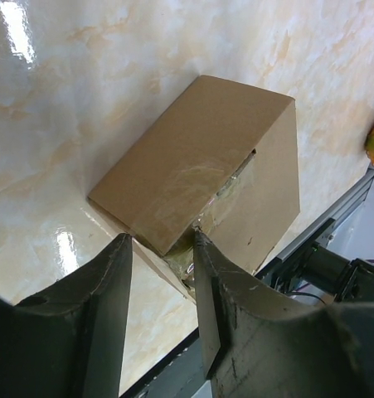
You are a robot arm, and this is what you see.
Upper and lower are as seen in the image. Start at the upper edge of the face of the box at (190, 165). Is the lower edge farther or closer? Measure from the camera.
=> Closer.
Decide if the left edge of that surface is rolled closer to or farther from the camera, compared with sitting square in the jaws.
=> Farther.
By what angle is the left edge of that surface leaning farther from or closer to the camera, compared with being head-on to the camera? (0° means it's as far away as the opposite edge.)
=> 18 deg farther.
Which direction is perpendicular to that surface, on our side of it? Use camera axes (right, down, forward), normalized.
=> x=-0.25, y=-0.52, z=-0.81
